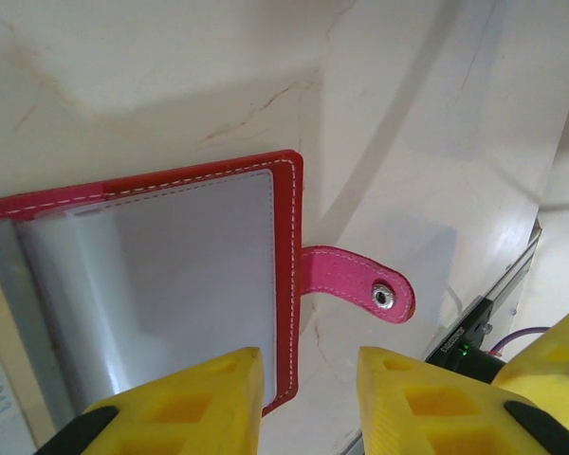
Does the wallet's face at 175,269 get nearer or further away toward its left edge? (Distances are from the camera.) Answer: Nearer.
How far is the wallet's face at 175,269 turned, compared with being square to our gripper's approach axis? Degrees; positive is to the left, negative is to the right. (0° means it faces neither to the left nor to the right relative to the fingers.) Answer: -45
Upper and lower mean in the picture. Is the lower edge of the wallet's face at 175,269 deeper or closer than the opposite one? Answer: Deeper.
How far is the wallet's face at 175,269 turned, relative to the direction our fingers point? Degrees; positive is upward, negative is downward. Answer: 0
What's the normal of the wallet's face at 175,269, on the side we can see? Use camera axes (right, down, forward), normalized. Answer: (0.67, 0.29, -0.68)
